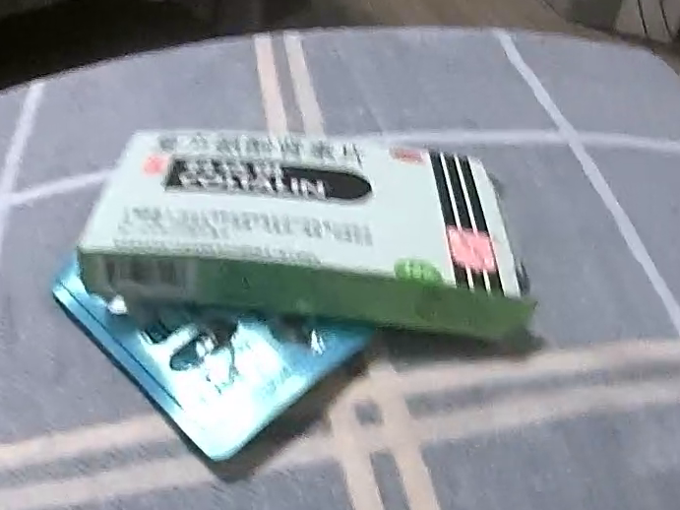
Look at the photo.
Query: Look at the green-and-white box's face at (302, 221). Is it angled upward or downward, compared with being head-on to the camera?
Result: up
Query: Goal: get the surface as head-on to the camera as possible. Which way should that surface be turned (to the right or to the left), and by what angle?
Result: turn it 10 degrees left
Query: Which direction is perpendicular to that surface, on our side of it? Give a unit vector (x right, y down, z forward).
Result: (0.16, -0.74, -0.66)
